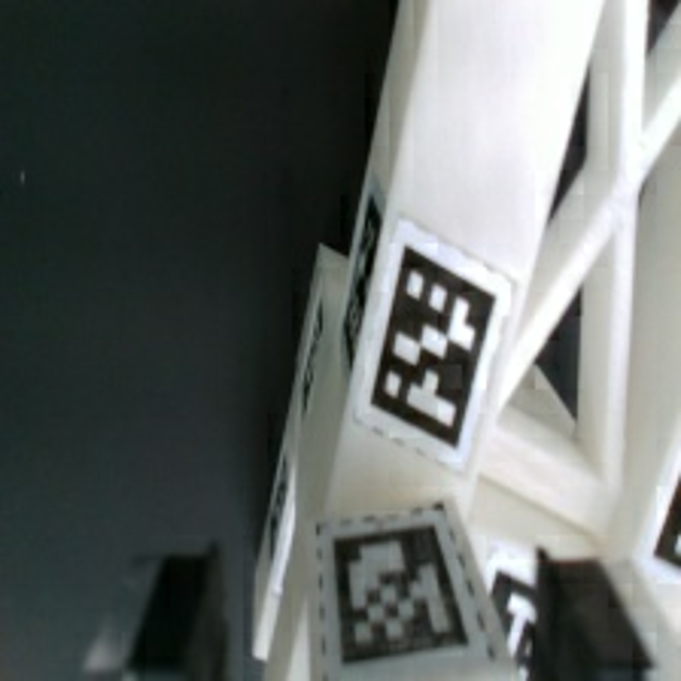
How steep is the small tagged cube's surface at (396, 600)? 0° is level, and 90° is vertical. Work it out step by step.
Normal (right, down, forward): (-0.02, -0.94, -0.34)
Up: (0.08, 0.33, -0.94)
Result: 89°
